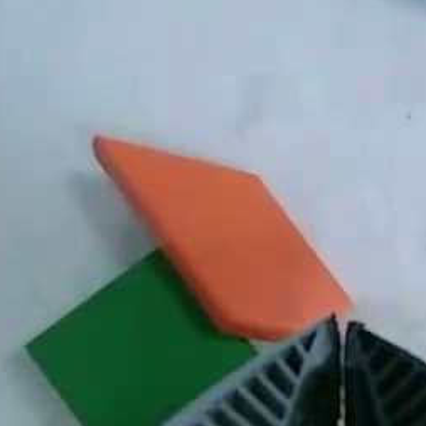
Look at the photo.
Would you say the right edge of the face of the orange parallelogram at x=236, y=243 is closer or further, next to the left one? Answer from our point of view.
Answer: Further
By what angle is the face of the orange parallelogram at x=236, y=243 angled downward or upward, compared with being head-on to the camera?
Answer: 21 degrees upward
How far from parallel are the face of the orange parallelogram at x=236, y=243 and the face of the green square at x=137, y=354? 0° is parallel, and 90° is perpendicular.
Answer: 24 degrees
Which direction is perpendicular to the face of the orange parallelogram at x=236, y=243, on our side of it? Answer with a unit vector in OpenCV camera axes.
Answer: (0.17, -0.39, -0.90)
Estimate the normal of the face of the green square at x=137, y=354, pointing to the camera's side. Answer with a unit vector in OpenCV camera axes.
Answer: (-0.17, -0.17, -0.97)
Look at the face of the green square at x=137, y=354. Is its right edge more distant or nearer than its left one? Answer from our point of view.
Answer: Nearer
